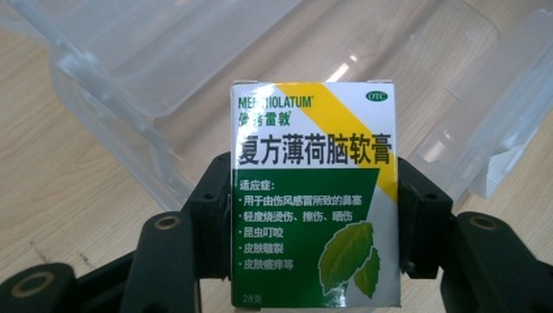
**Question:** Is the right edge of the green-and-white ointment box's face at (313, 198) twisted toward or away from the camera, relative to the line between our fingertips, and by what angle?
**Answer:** toward the camera by 1 degree

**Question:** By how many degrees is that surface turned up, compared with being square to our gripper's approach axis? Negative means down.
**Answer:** 23

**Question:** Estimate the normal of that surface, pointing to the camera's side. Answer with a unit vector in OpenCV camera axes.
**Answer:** [-0.02, -0.09, -1.00]

